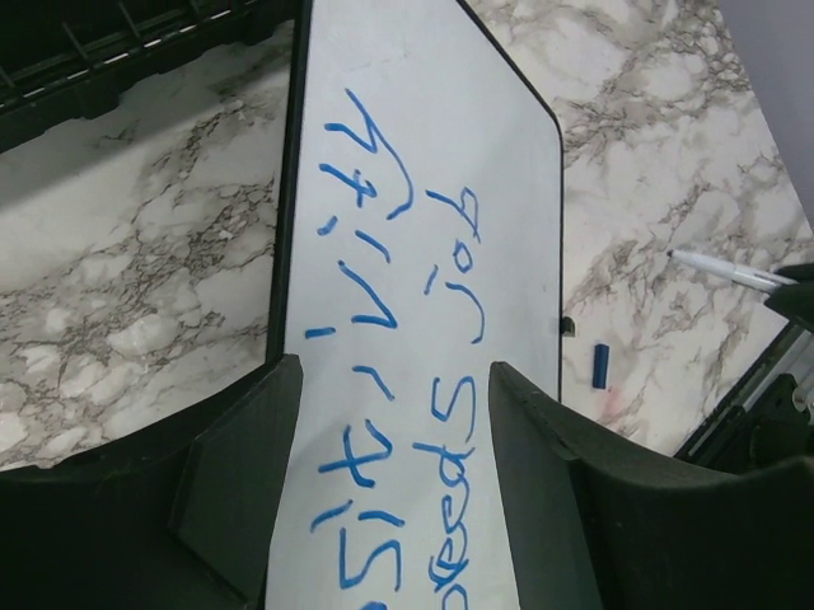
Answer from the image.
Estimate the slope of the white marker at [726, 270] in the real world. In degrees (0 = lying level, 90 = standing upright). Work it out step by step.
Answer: Ends: right [791, 290]; left [668, 252]
Axis, left to right (right, down, forward): x=0.89, y=0.34, z=-0.30
Up: x=0.41, y=-0.08, z=-0.91
Result: 38 degrees
